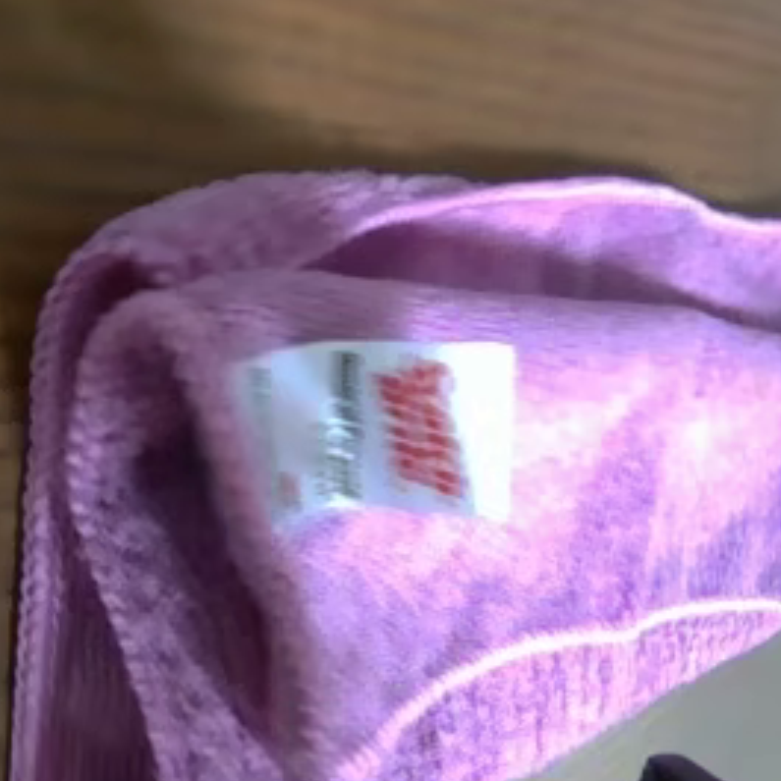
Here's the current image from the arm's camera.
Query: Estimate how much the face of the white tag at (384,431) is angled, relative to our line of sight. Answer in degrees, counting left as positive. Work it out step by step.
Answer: Normal (right, down, forward): [0.14, 0.17, -0.98]
Result: -8
